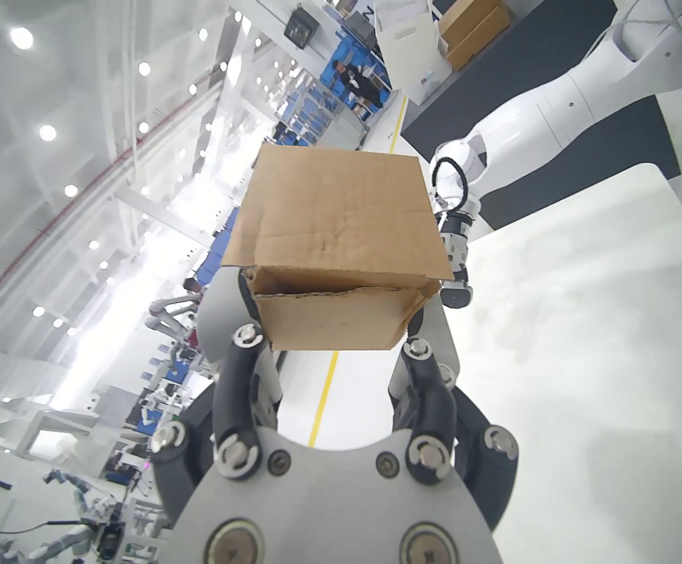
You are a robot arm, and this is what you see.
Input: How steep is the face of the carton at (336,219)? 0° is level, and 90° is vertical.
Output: 59°
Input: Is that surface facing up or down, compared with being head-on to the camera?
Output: up
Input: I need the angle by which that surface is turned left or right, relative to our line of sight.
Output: right by 5°
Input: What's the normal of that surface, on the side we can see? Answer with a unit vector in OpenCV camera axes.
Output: x=0.08, y=-0.52, z=-0.85
